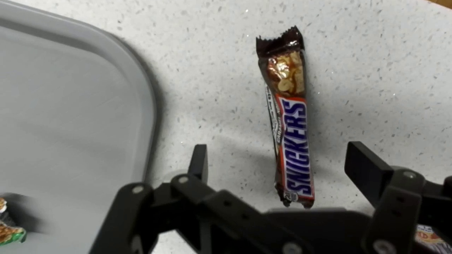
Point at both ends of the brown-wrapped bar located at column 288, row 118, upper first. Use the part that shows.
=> column 279, row 29 and column 298, row 208
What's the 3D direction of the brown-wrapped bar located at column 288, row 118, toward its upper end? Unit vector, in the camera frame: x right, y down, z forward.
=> x=-0.17, y=-0.94, z=-0.31
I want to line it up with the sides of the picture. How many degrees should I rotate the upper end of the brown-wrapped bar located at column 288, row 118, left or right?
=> turn it 6 deg right
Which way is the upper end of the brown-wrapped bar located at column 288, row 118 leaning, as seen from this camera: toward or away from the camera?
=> toward the camera
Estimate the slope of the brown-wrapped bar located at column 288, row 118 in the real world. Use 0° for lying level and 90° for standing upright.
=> 4 deg
